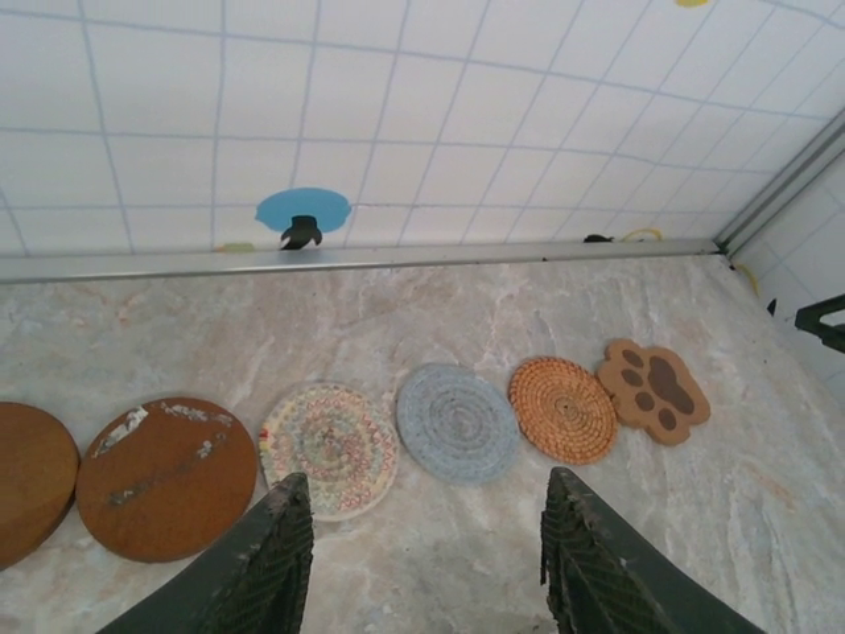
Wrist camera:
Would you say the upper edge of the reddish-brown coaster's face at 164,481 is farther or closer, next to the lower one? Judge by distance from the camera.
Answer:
farther
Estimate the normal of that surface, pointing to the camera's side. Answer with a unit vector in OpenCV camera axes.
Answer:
(0.28, -0.59, -0.76)
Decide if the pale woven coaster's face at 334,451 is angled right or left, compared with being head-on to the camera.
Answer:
right
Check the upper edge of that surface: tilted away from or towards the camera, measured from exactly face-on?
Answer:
away
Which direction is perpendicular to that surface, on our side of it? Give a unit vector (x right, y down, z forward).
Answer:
(0.29, -0.58, -0.76)
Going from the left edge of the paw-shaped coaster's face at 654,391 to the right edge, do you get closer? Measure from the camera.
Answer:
no
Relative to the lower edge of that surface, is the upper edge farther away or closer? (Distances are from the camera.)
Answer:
farther away
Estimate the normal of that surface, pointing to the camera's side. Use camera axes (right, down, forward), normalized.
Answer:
(0.29, -0.59, -0.76)
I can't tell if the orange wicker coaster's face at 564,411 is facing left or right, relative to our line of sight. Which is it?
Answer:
right
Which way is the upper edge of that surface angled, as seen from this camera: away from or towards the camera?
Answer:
away
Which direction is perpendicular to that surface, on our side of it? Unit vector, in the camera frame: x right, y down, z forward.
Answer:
(0.28, -0.58, -0.77)
